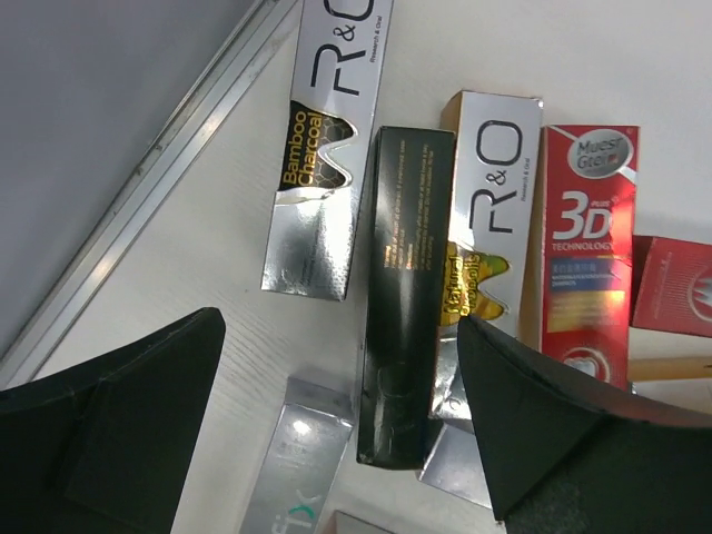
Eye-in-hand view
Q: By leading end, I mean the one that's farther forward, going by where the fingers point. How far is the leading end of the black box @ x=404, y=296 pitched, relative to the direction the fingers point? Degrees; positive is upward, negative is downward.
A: 43
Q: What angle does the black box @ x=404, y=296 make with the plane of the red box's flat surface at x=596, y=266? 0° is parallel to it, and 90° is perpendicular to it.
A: 0°.
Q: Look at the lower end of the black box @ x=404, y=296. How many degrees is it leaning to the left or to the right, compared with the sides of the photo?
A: 6° to the left.
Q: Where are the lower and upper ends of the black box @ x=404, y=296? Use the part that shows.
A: x=387, y=468 and x=420, y=128
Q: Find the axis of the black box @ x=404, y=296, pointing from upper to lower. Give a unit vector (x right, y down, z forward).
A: x=-0.09, y=0.99, z=0.06
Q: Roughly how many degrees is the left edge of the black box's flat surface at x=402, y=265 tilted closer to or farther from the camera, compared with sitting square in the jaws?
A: 7° closer to the camera.
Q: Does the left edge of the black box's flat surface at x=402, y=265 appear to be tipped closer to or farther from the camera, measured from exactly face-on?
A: Closer to the camera.
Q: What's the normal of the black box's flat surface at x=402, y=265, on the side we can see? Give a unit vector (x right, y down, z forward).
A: x=0.11, y=0.08, z=-0.99
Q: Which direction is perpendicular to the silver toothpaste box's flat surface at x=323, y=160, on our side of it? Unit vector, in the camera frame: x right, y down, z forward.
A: x=0.06, y=0.11, z=-0.99
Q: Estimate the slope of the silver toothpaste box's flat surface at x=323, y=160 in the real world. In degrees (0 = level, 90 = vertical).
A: 2°.
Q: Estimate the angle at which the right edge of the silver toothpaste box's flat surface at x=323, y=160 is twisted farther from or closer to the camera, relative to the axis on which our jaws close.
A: 4° farther from the camera.
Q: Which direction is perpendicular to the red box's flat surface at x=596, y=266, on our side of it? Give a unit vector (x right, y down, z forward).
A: x=0.06, y=0.06, z=-1.00
